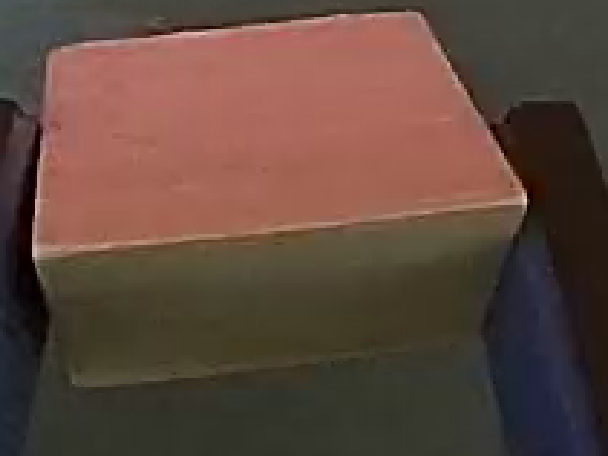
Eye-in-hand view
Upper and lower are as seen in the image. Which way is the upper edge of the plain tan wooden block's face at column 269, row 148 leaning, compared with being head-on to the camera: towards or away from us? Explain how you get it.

Normal (right, down, forward): x=-0.05, y=-0.84, z=-0.55
Result: Away.

